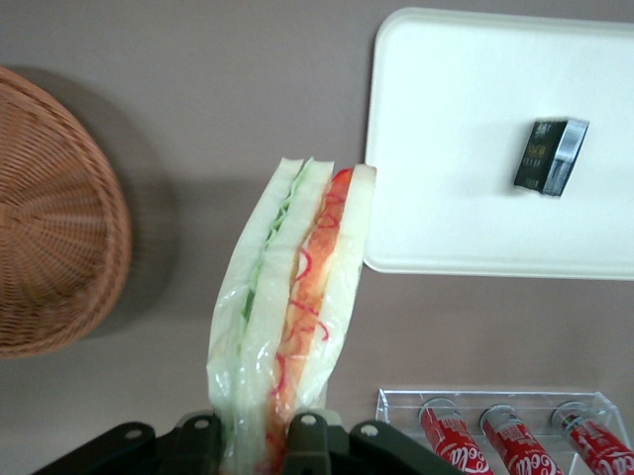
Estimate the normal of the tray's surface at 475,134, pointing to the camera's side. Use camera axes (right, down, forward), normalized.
x=0.04, y=0.28, z=-0.96
